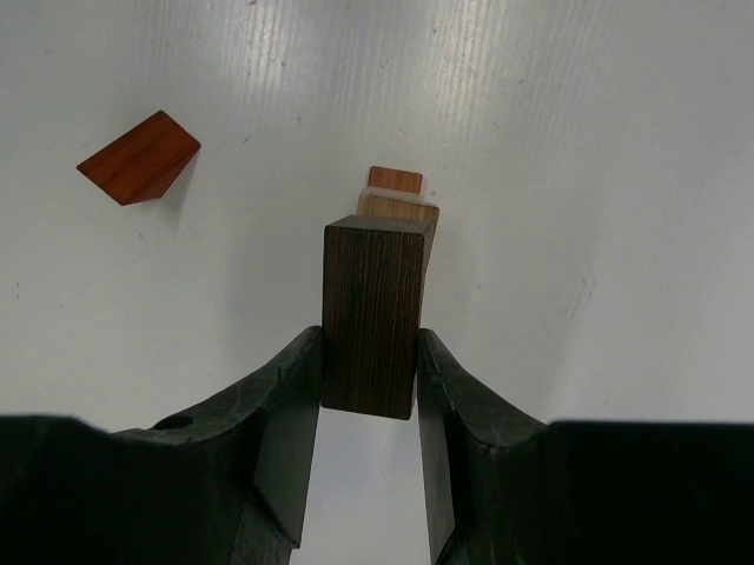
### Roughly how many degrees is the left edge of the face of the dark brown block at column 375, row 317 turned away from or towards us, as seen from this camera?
7 degrees away

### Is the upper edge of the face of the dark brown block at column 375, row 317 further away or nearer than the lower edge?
Nearer

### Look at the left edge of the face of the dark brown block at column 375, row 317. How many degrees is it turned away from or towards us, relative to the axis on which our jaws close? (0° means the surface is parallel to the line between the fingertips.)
5 degrees away

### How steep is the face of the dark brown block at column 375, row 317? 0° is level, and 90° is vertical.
6 degrees

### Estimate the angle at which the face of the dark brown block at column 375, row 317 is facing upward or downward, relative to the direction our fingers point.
36 degrees up

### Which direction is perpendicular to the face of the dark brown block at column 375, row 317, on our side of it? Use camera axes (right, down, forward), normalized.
x=-0.11, y=0.24, z=-0.96

